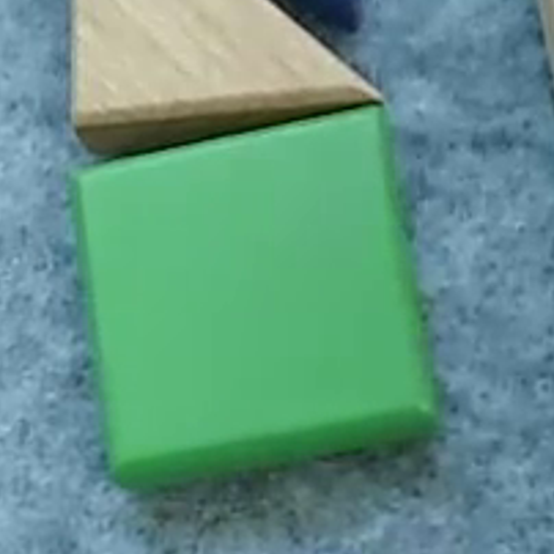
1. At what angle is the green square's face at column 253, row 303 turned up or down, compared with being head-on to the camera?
20 deg up
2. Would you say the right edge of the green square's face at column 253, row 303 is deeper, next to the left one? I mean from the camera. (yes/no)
No
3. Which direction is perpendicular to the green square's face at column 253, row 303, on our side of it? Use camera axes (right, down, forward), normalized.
(-0.13, -0.36, -0.92)
